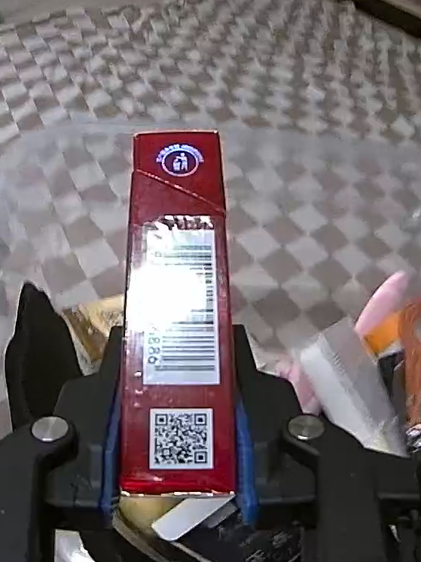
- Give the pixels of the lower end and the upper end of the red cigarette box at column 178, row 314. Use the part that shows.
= column 181, row 495 and column 174, row 131
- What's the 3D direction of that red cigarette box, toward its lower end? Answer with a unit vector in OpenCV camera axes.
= [0.05, 0.92, -0.39]
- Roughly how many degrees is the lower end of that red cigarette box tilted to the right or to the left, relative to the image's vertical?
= to the right by 1 deg
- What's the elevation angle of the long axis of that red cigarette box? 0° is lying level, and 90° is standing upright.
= 14 deg
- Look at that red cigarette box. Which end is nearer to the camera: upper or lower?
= the lower end
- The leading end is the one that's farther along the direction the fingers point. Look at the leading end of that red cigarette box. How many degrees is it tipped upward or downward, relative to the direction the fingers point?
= upward by 44 deg
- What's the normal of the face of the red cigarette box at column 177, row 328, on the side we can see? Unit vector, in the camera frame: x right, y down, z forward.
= [0.06, -0.39, -0.92]
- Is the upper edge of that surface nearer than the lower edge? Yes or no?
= no
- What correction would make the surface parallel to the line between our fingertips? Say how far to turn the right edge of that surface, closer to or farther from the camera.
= turn it farther from the camera by 2 deg
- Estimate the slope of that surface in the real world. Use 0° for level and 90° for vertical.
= 16 deg
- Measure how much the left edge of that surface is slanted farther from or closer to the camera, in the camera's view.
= 0 deg
